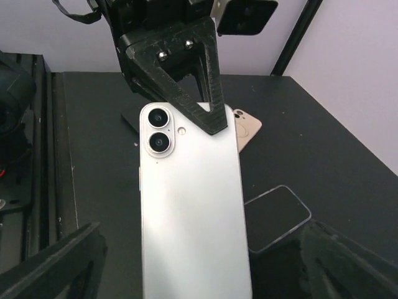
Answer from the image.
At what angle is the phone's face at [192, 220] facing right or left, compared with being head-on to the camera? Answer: Right by 9°
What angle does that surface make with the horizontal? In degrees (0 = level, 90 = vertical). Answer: 31°
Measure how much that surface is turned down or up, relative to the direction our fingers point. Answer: Up by 39°
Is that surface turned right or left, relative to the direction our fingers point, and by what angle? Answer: Right by 15°
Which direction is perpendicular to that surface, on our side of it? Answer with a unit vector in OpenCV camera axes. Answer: [0.18, -0.23, -0.96]
